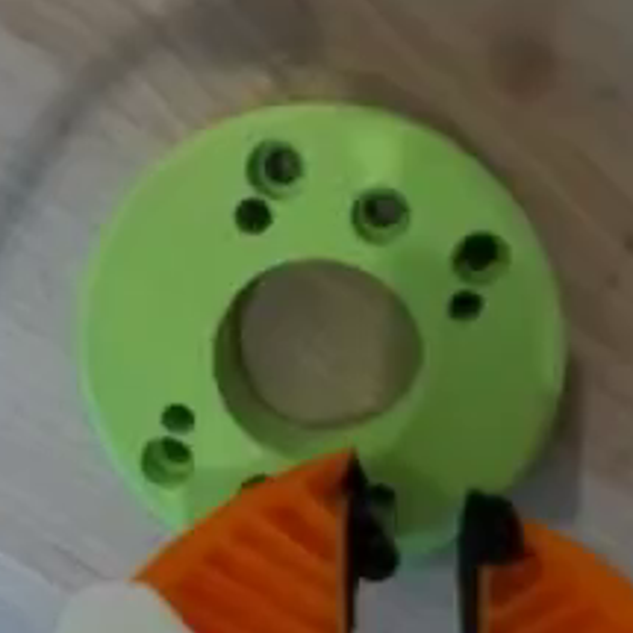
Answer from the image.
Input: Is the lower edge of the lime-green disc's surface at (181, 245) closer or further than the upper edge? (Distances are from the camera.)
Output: further
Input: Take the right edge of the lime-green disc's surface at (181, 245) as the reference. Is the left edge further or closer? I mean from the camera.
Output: further
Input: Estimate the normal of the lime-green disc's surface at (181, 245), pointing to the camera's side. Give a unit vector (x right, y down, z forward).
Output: [-0.08, 0.23, -0.97]
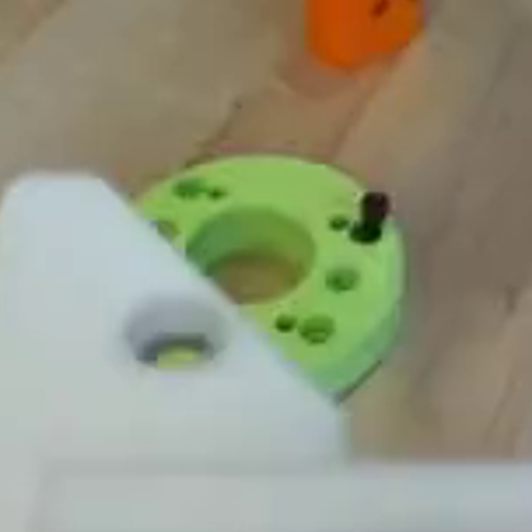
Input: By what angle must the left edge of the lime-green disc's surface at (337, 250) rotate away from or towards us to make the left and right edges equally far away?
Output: turn it 1° towards us
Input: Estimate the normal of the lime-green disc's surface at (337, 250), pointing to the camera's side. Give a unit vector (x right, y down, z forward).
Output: [-0.05, -0.68, -0.73]
